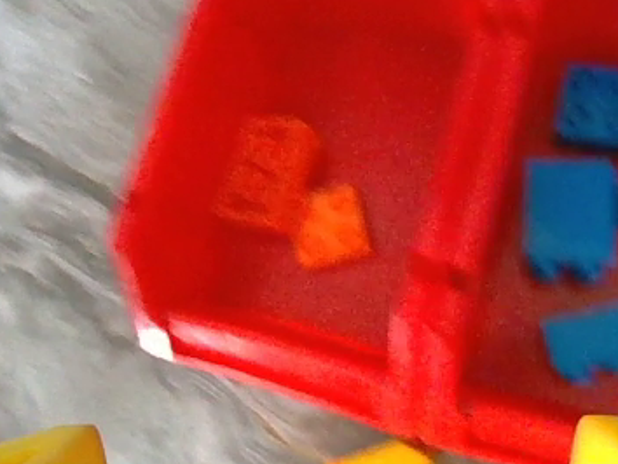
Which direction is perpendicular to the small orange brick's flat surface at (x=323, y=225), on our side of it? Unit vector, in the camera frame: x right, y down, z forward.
[-0.25, -0.13, -0.96]
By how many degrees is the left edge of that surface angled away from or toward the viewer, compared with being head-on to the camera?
14° away
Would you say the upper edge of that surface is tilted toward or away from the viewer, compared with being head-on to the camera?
Away
